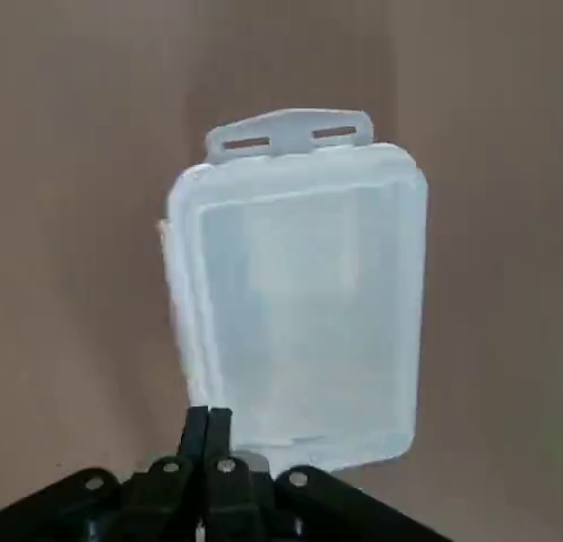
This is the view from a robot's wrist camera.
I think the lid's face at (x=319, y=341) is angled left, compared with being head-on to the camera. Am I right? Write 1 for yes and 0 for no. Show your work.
Normal (right, down, forward): x=0.11, y=0.42, z=-0.90
Result: 0

